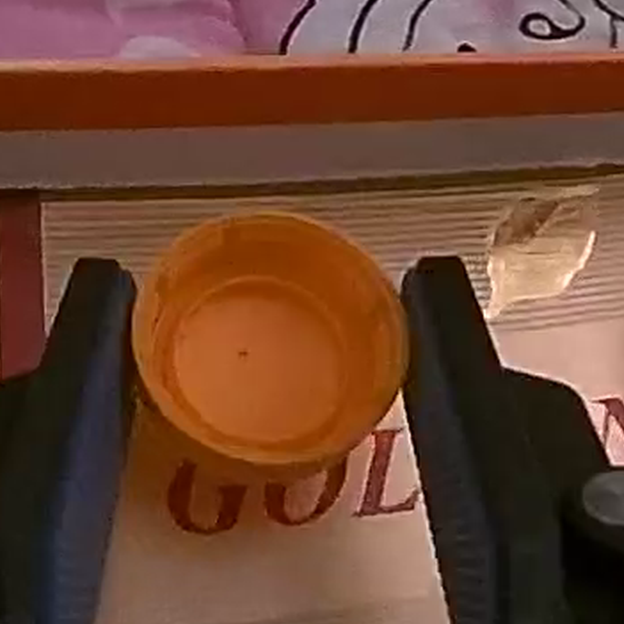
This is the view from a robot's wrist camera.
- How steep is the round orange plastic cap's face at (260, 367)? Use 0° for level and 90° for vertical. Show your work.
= Normal (right, down, forward): (0.07, -0.24, -0.97)
Up: (0.20, -0.29, -0.94)
Result: 8 degrees
